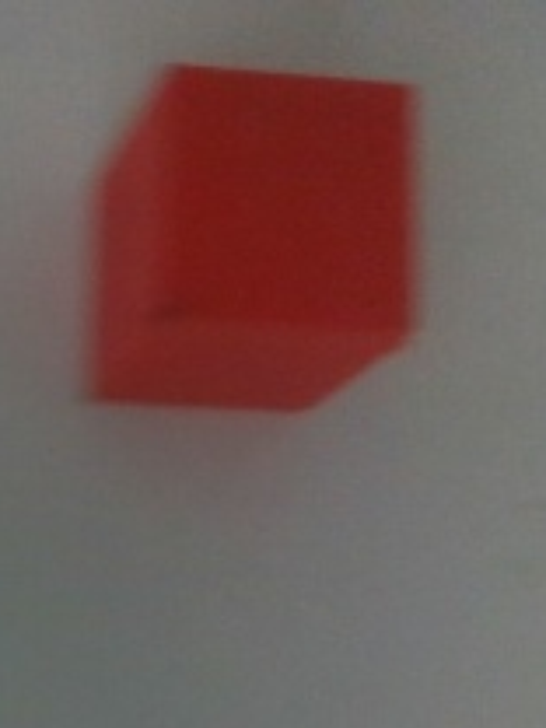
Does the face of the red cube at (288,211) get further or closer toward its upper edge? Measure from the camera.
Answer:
further
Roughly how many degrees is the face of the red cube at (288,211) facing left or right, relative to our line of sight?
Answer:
right by 21°
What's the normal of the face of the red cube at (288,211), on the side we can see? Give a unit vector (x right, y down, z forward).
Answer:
[0.34, -0.15, -0.93]
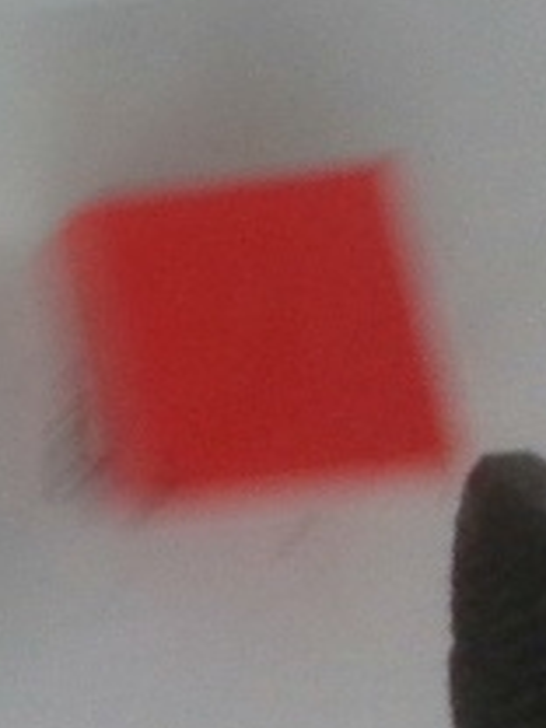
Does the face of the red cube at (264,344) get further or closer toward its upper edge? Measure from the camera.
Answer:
further
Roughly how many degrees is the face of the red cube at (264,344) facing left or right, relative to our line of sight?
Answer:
right by 9°
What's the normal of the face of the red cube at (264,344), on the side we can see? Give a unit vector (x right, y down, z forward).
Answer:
[0.16, -0.15, -0.98]
